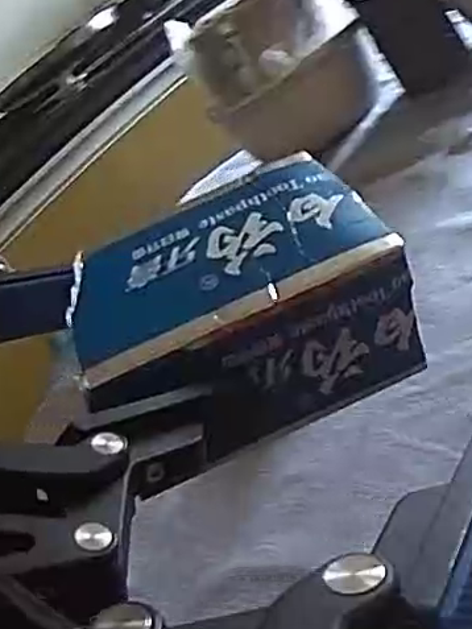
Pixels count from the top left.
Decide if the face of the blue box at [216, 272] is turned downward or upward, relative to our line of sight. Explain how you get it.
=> Normal (right, down, forward): x=-0.29, y=-0.66, z=-0.69
Result: upward
